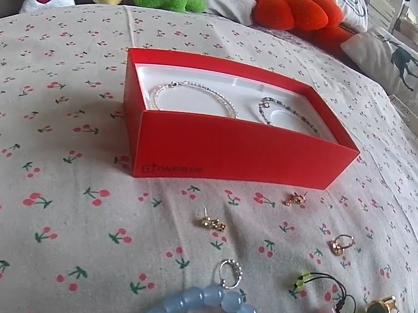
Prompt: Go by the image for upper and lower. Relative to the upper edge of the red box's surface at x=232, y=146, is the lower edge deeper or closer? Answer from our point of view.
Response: deeper

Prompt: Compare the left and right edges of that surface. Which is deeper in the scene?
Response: right

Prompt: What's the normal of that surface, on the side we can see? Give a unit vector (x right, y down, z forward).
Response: x=0.24, y=0.70, z=-0.67

